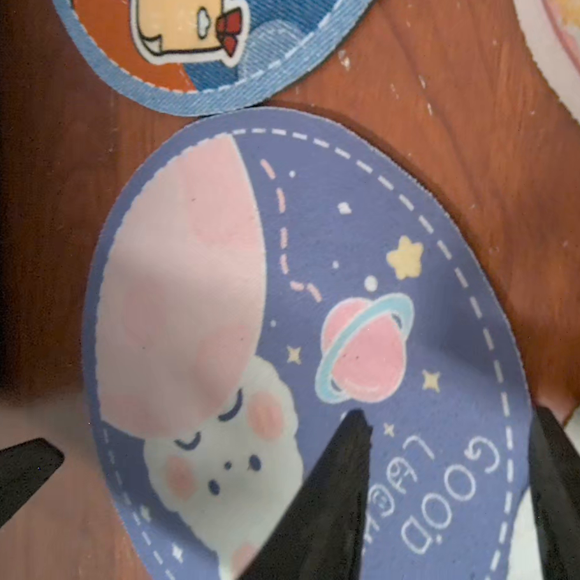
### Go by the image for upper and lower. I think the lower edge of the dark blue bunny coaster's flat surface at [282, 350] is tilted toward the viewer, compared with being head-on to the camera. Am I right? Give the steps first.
Normal (right, down, forward): [-0.66, 0.23, -0.71]
Result: no

